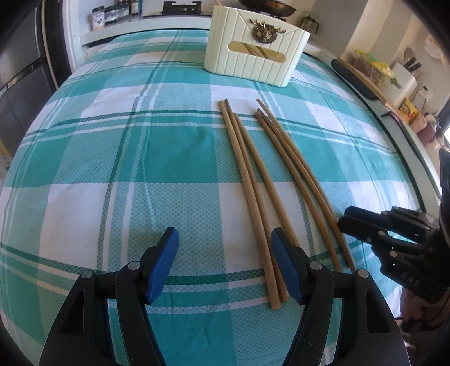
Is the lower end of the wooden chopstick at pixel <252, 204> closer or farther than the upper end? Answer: Closer.
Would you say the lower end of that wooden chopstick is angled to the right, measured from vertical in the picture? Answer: Yes.
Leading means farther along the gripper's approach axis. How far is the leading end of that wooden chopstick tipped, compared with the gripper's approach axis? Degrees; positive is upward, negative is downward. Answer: 48
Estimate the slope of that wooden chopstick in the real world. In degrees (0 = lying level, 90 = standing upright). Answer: 0°.
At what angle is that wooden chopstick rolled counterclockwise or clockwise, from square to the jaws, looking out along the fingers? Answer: 15° CCW.
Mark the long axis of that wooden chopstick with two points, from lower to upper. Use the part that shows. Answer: <277, 309> and <221, 100>
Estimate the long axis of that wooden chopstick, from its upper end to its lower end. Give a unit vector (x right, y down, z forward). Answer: x=0.19, y=0.87, z=-0.46
